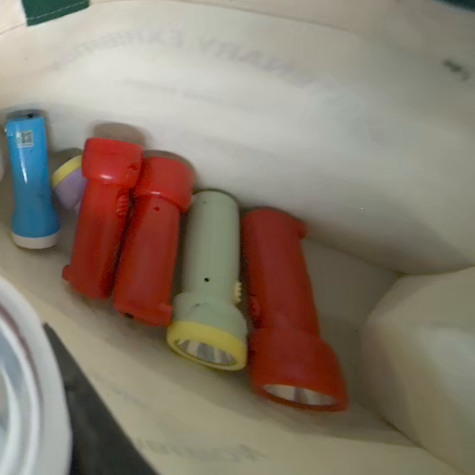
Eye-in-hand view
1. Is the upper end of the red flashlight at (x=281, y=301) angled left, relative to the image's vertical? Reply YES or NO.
YES
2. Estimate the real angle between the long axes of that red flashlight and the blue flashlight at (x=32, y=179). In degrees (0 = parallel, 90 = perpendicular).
52°
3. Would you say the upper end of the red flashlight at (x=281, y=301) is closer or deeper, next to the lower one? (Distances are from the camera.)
deeper
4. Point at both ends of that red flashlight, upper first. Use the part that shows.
(x=262, y=209) and (x=304, y=408)
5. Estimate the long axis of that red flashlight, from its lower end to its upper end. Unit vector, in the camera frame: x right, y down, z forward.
(-0.05, -0.84, 0.53)
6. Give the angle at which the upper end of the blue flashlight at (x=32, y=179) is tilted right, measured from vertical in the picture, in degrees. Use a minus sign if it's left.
-5
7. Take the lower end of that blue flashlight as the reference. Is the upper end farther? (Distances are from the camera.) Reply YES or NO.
NO
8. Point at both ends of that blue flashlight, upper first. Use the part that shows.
(x=26, y=112) and (x=38, y=248)
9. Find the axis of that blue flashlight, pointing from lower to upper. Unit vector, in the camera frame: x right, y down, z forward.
(0.03, -0.94, -0.34)
